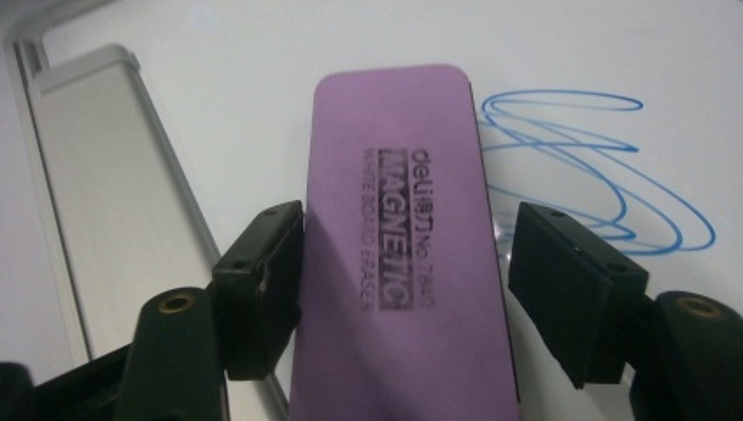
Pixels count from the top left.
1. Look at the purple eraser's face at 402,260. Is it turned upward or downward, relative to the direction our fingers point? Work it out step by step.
Normal (right, down, forward): x=-0.10, y=-0.35, z=-0.93
Fingers: x=-0.01, y=-0.31, z=0.95
Result: Up.
